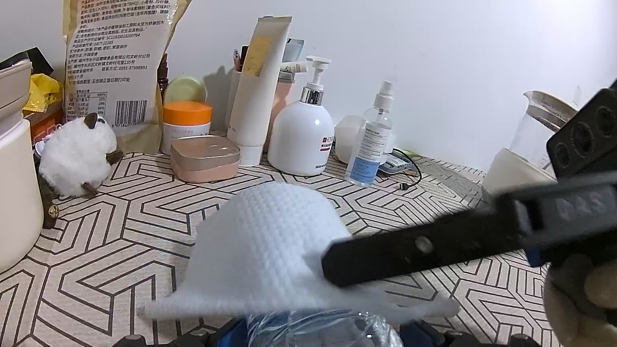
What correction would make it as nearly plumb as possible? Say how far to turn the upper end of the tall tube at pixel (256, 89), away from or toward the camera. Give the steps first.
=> Ends: upper (276, 13); lower (241, 166)
Axis, lower to upper (right, down, forward): (0.23, -0.93, -0.28)
Up: (0.22, -0.90, -0.37)
Result: turn it toward the camera by 6°
